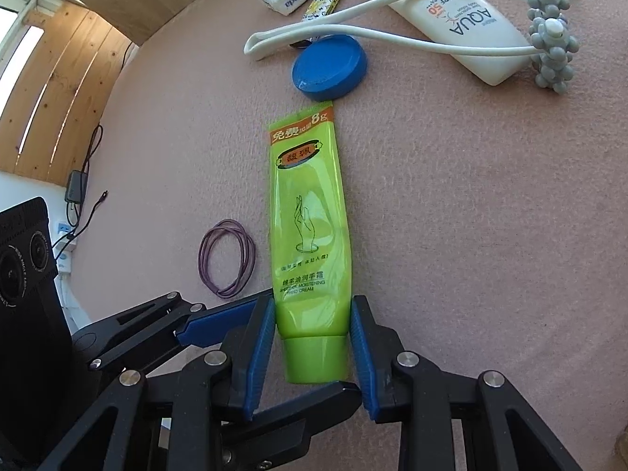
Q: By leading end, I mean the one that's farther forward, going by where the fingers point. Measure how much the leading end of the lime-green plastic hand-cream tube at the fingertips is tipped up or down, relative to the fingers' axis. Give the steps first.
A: Ends: upper [302, 102]; lower [315, 383]
Axis, lower to upper (right, down, forward): [-0.05, -0.92, 0.40]
Fingers: [-0.01, -0.28, 0.96]
Result: Up by 50 deg
